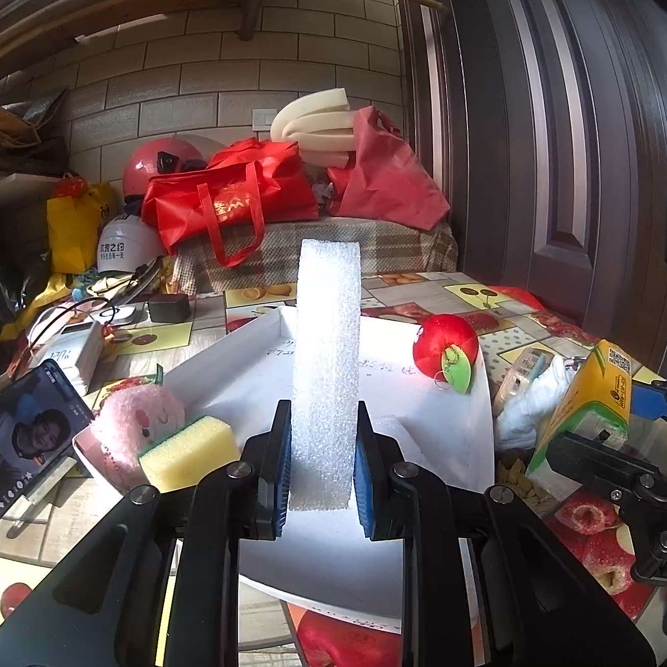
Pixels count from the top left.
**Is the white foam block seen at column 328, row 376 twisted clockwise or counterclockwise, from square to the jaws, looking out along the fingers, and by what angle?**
clockwise by 2 degrees

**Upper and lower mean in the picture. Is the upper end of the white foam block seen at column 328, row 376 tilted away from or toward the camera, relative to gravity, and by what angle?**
away by 29 degrees

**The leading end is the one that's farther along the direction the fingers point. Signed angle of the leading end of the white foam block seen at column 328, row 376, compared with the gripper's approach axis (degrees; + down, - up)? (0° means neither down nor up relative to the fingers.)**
-70

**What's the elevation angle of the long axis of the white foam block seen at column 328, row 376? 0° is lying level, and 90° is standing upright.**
60 degrees

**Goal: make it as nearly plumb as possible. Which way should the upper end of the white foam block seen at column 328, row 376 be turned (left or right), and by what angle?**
turn it left by 3 degrees

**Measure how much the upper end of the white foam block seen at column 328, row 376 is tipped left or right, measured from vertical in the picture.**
right by 2 degrees

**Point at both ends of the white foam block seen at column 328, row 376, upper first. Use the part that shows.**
column 333, row 240 and column 321, row 511

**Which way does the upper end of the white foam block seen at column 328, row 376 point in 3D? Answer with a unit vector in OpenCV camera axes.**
(0.04, -0.99, 0.10)

